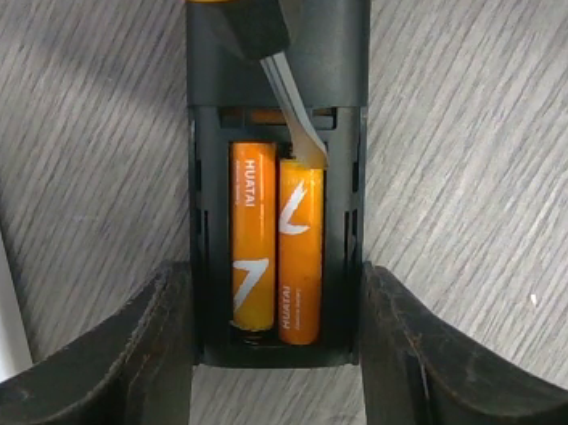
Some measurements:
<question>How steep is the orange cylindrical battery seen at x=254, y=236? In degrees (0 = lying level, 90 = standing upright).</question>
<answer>2°</answer>
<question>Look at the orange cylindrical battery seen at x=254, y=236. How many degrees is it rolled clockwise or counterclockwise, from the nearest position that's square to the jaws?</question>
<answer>CW by 1°</answer>
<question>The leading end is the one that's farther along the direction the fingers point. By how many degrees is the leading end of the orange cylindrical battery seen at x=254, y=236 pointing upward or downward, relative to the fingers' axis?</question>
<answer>up by 46°</answer>
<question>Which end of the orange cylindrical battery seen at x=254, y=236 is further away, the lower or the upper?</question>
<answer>lower</answer>
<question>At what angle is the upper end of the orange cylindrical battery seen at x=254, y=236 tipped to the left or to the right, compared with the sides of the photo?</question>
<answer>right by 1°</answer>
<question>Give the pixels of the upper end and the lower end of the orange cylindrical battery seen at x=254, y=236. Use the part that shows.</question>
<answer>x=255, y=143 and x=253, y=330</answer>
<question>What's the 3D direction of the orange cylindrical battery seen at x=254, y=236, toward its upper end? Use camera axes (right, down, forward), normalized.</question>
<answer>x=0.01, y=-0.99, z=-0.13</answer>
